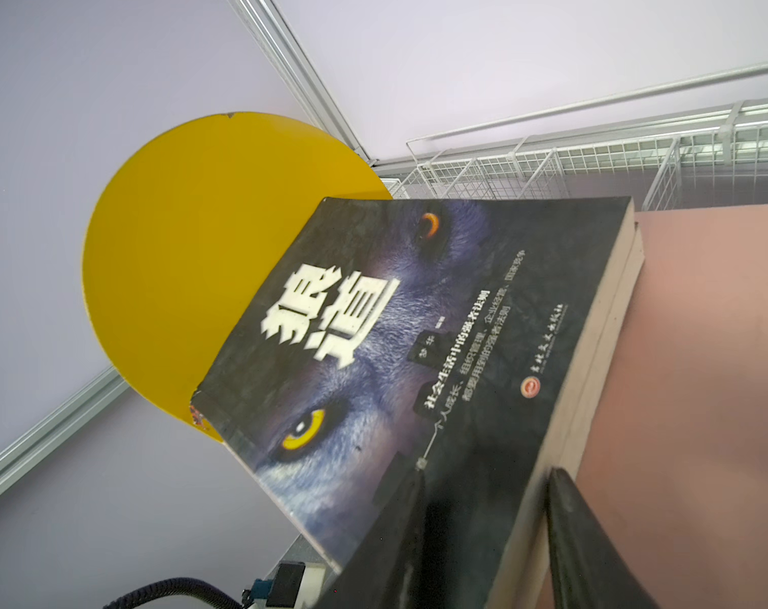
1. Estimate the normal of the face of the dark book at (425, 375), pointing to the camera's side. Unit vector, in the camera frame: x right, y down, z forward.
[-0.61, -0.54, -0.58]
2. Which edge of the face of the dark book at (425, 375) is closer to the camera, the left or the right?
The right edge.
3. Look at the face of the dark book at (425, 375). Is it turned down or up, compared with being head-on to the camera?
Up.
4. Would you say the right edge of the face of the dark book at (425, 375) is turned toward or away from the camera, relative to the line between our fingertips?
Toward the camera.
